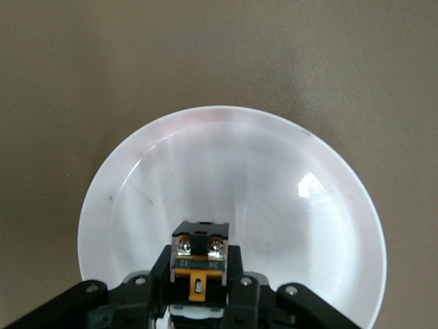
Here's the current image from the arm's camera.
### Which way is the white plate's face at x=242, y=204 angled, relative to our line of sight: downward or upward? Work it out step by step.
Normal (right, down, forward): x=-0.13, y=0.15, z=-0.98
Result: down

